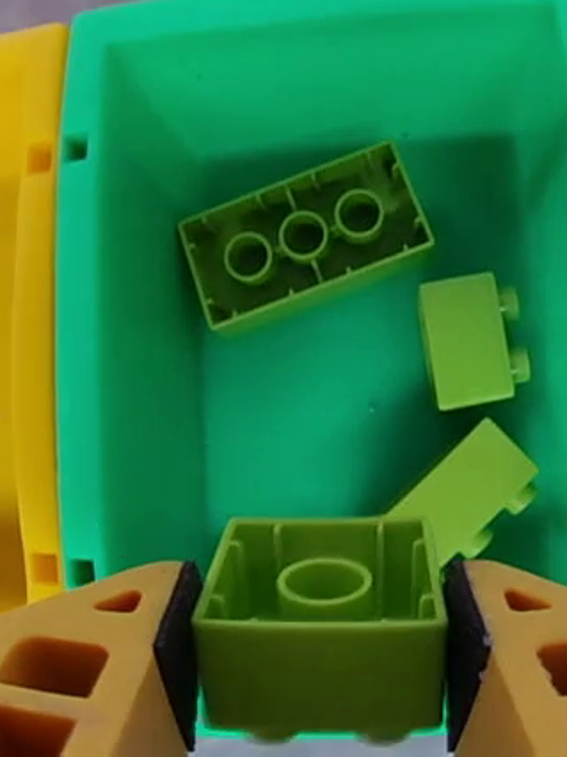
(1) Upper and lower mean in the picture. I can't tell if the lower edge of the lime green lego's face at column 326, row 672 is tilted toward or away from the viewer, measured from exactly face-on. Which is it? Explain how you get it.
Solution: Normal (right, down, forward): [-0.10, 0.25, -0.96]
Result: away
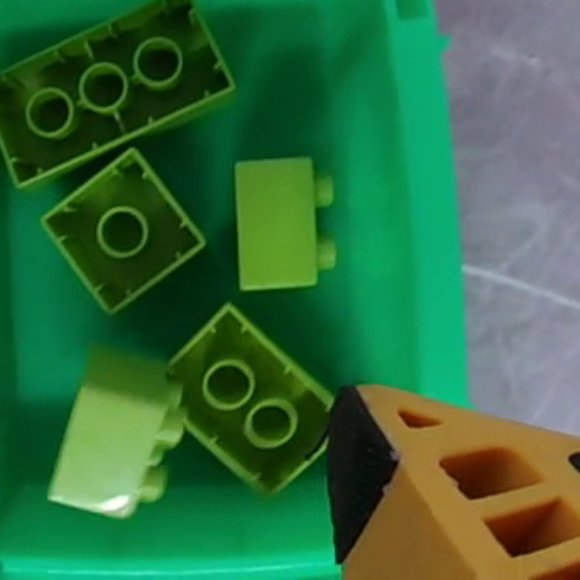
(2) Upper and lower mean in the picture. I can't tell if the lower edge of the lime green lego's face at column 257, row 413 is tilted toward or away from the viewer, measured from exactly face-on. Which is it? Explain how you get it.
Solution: Normal (right, down, forward): [0.03, 0.12, -0.99]
Result: away
